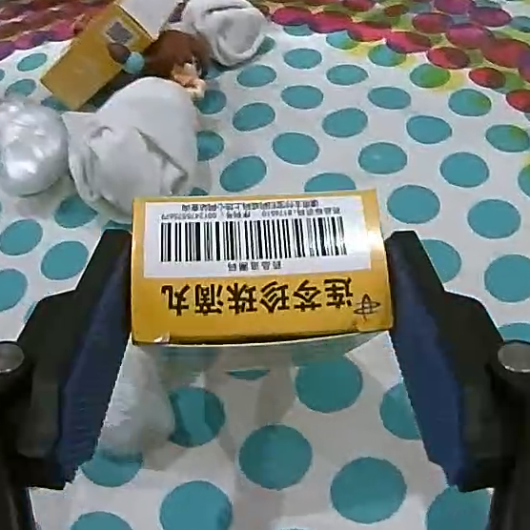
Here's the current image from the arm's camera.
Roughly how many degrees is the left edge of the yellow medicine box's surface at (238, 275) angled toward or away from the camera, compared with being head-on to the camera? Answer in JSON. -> {"direction": "away", "degrees": 3}
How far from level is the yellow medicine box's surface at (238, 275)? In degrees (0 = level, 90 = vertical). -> 17°
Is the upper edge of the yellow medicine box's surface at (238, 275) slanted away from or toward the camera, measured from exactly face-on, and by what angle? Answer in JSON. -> {"direction": "away", "degrees": 21}
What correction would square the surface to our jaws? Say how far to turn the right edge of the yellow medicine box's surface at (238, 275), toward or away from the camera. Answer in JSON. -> {"turn": "away", "degrees": 1}
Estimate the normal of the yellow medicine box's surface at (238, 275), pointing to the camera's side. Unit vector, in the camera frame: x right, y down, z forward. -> x=-0.01, y=-0.37, z=-0.93
